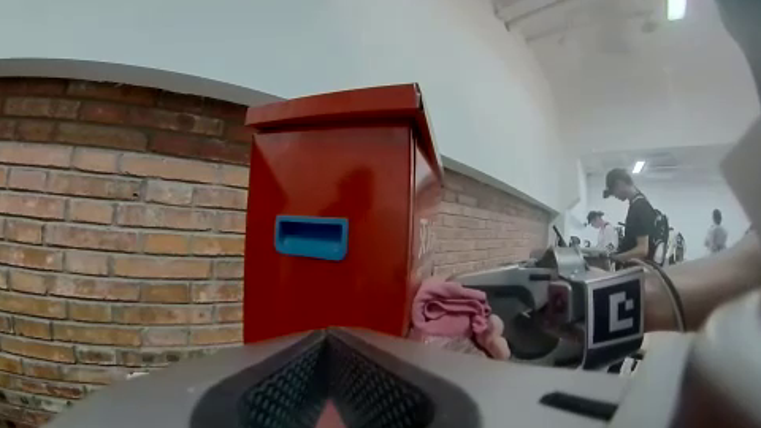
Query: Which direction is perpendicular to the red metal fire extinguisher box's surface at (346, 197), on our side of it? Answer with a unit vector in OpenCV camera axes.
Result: x=-0.27, y=-0.04, z=-0.96
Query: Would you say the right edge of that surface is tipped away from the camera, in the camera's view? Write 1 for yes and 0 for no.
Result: 0
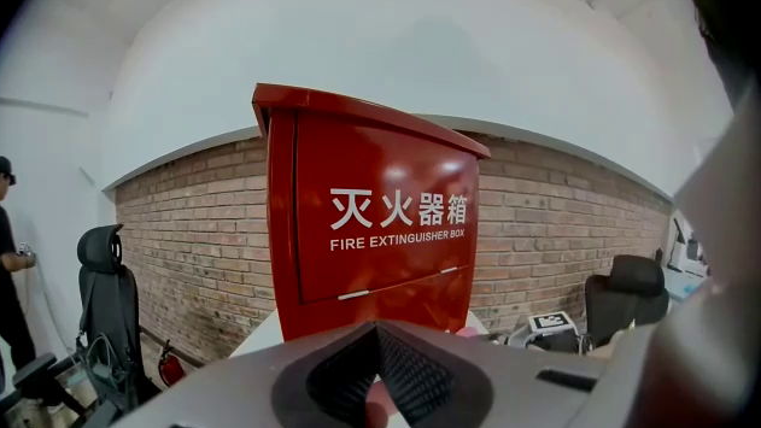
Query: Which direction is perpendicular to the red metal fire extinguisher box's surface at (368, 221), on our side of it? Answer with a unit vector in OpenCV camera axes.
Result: x=0.48, y=0.05, z=-0.87
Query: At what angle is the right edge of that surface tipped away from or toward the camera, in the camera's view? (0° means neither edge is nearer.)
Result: 25° away
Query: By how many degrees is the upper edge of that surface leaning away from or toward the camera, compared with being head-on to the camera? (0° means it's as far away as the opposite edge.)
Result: 5° toward
